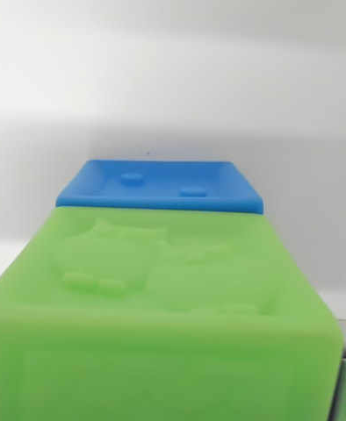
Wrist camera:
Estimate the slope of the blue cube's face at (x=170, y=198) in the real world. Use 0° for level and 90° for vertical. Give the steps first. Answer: Normal (right, down, forward): (0.04, -0.95, -0.31)
Up: (0.01, 0.29, -0.96)
Result: 89 degrees
